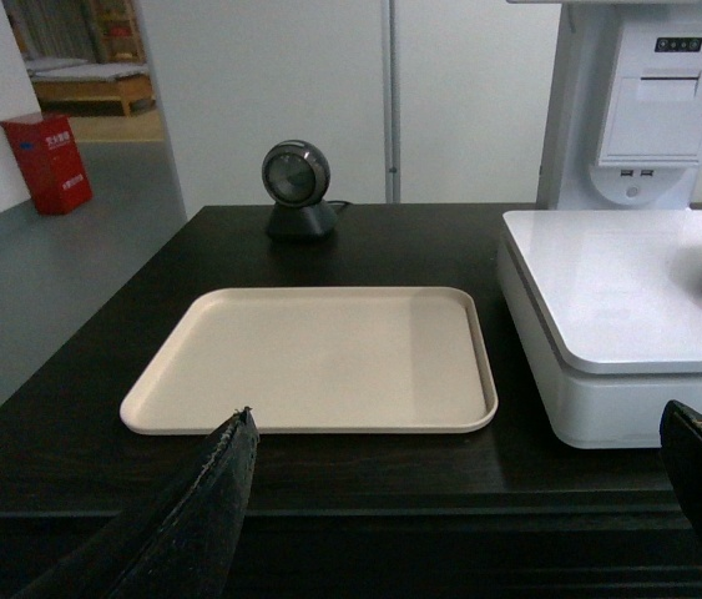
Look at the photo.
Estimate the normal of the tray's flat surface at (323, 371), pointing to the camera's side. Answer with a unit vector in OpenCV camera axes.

(-0.08, -0.86, -0.50)

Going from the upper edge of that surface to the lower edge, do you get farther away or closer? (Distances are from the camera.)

closer

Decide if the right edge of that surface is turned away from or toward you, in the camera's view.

toward me

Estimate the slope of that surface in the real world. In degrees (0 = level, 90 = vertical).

0°

